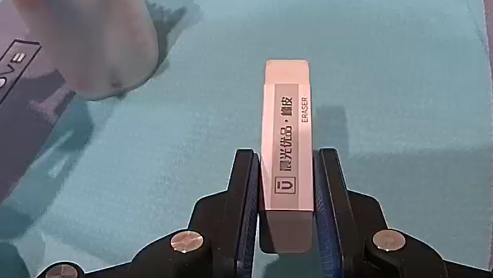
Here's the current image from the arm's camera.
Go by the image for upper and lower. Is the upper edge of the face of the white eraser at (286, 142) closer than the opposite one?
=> nope
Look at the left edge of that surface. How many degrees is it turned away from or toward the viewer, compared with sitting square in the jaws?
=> away by 2 deg
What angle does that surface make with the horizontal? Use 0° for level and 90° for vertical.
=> 7 deg
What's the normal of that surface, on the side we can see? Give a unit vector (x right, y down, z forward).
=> (-0.10, -0.45, -0.89)
